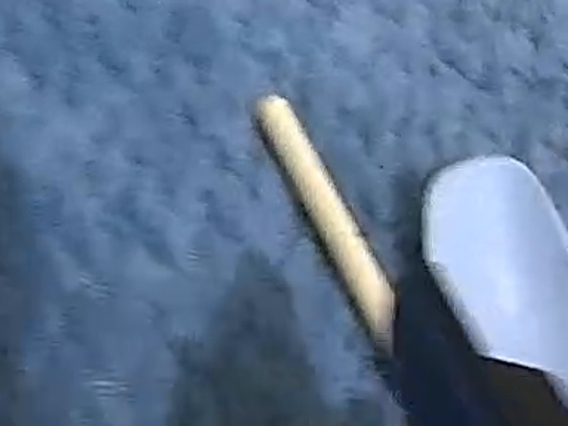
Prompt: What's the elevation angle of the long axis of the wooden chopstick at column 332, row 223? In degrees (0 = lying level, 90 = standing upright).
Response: 0°

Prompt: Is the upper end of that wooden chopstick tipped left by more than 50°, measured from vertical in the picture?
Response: no

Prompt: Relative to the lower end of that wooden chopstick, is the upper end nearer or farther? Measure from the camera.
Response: farther

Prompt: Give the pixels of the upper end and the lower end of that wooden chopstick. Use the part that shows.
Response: column 262, row 97 and column 400, row 349

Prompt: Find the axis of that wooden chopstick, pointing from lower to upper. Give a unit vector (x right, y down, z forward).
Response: [-0.46, -0.86, 0.23]

